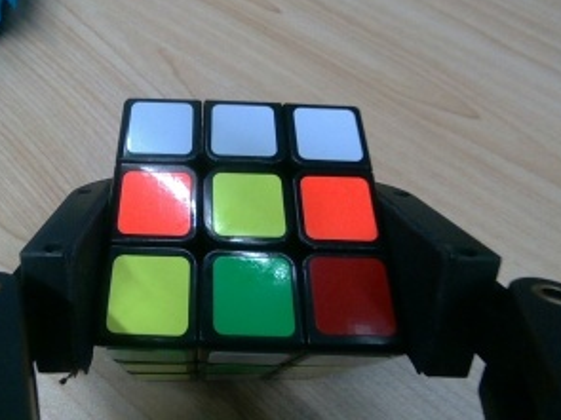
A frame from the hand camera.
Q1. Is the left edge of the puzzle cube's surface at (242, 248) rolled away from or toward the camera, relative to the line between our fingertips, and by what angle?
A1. 0 deg

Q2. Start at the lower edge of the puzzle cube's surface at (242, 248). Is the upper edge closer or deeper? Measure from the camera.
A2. Deeper

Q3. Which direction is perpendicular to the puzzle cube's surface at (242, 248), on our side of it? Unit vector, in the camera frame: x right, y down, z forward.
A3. x=0.18, y=-0.46, z=-0.87

